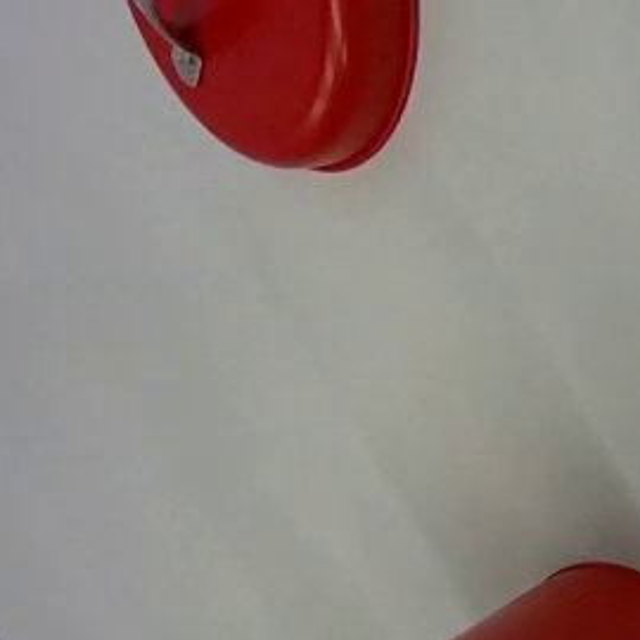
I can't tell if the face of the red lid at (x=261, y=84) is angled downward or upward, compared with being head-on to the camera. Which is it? Down
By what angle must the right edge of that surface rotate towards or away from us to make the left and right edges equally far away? Turn it away from us by 54°
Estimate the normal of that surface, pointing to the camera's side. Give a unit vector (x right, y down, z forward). x=-0.78, y=0.27, z=-0.57
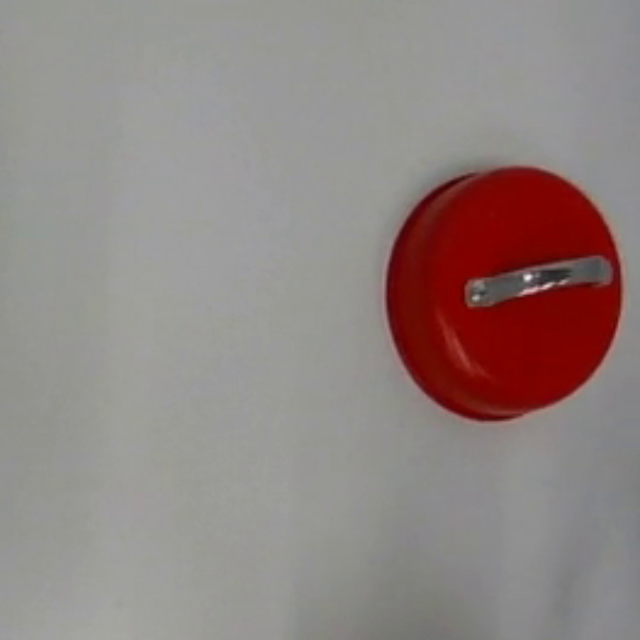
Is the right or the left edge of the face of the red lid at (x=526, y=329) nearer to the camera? Left
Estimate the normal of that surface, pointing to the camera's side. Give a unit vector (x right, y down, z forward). x=0.60, y=-0.18, z=-0.78
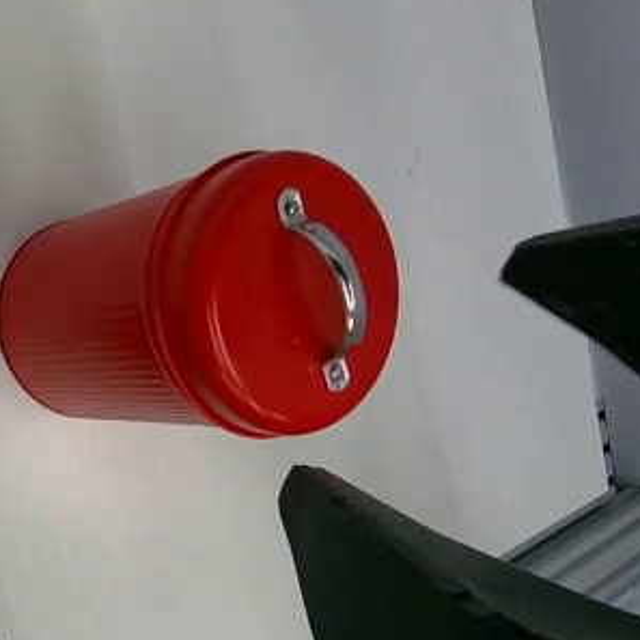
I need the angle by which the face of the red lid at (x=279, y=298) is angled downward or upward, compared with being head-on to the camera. Up by 6°
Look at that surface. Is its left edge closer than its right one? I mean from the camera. Yes
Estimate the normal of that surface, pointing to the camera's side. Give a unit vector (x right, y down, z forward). x=0.68, y=-0.06, z=-0.73
